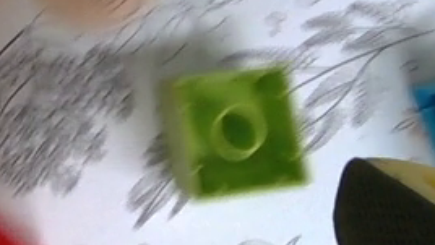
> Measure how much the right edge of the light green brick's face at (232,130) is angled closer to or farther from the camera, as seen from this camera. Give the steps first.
Normal (right, down, forward): [0.32, -0.05, -0.95]
Result: farther by 20 degrees
